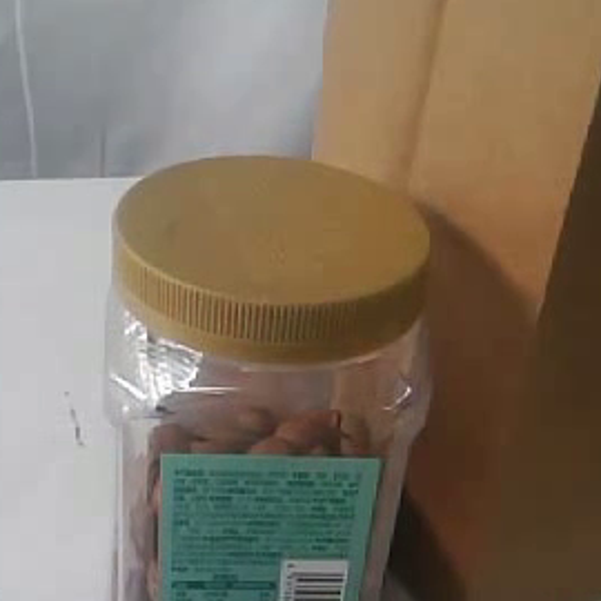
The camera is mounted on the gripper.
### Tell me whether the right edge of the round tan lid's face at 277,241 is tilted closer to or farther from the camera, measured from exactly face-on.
farther

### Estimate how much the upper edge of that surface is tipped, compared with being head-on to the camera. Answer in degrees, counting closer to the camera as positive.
-63

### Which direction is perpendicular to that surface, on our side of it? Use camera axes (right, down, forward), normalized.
[0.09, -0.86, -0.50]

